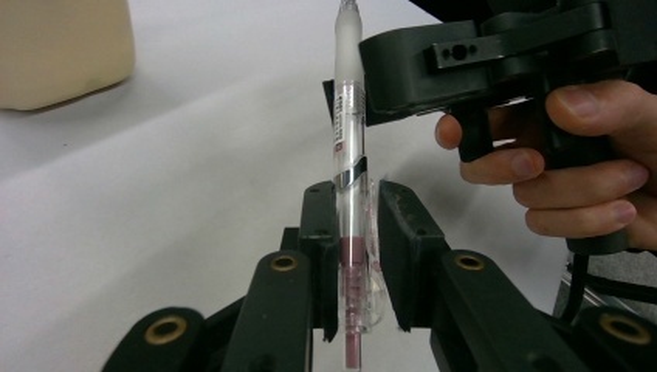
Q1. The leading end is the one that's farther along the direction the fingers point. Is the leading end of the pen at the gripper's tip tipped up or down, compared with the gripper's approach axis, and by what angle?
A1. up by 50°

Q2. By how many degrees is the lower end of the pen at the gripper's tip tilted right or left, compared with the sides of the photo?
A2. right by 1°

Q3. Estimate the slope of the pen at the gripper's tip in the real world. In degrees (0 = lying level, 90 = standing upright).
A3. 15°

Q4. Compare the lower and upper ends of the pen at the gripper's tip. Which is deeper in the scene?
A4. upper

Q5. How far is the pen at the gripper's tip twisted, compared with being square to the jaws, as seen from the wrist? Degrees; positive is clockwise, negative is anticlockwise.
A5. 0

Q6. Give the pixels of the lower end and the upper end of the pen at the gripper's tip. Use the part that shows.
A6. (x=355, y=369) and (x=347, y=0)

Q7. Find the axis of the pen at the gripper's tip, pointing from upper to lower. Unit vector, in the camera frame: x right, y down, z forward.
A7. [-0.01, 0.92, -0.38]

